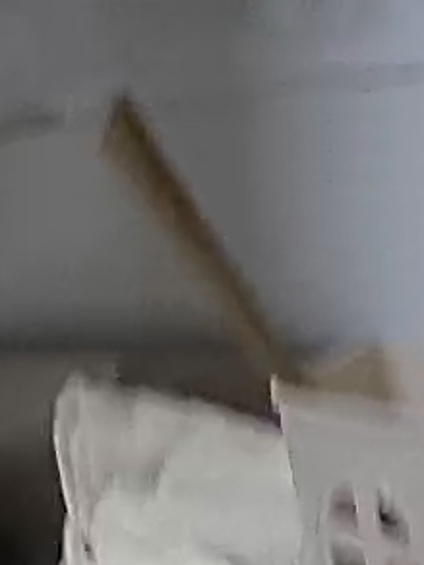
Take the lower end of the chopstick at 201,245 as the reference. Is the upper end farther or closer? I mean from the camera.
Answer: Closer.
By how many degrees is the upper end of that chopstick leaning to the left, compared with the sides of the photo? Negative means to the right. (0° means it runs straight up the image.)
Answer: 34
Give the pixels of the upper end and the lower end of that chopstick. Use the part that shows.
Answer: 108,105 and 296,385
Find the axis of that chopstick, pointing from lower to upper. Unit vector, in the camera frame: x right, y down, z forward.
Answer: (-0.56, -0.79, -0.26)
